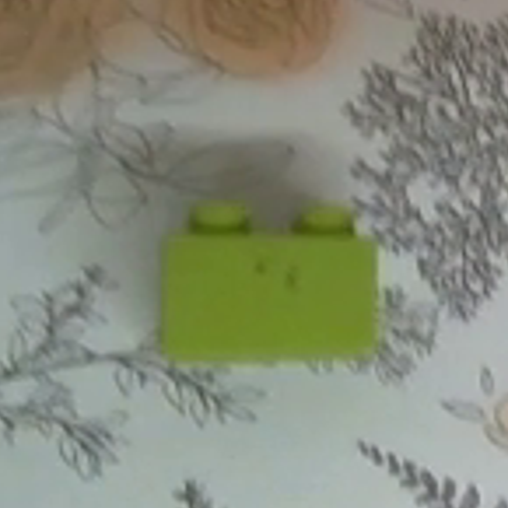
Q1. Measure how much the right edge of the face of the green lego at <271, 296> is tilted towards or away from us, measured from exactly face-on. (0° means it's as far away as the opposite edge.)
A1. 1 degree away.

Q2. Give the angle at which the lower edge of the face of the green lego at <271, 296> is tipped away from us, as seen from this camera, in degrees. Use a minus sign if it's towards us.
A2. -4

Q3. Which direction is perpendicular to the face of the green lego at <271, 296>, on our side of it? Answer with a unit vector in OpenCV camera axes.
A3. x=0.00, y=-0.09, z=-1.00

